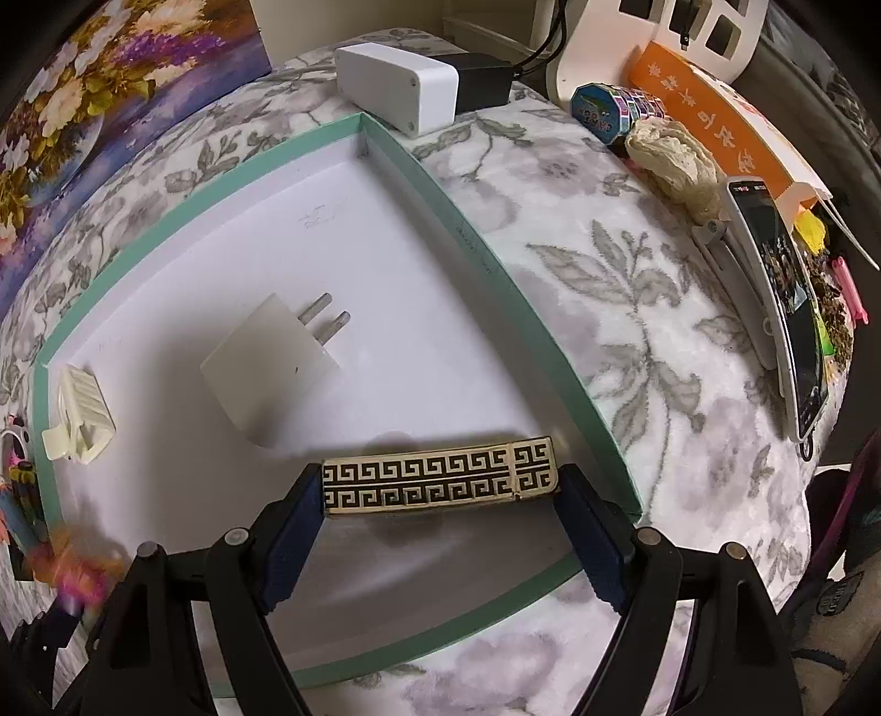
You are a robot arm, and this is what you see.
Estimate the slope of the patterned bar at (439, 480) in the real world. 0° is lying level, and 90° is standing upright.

1°.

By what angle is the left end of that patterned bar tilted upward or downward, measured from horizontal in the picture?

6° down.

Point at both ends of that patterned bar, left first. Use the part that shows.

(320, 489) and (557, 462)

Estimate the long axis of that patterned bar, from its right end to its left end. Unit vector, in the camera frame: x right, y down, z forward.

x=-0.99, y=0.11, z=-0.03

